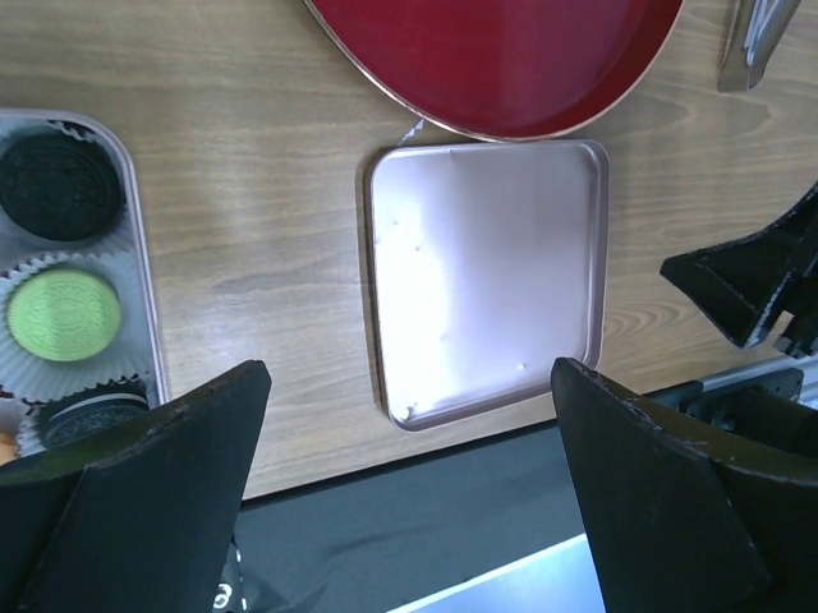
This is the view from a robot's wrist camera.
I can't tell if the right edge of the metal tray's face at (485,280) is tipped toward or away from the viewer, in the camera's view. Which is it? away
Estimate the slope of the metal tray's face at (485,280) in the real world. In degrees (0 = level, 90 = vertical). 0°
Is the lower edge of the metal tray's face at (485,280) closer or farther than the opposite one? farther
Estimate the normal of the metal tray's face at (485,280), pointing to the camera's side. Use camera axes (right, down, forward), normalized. (0.43, 0.23, -0.87)
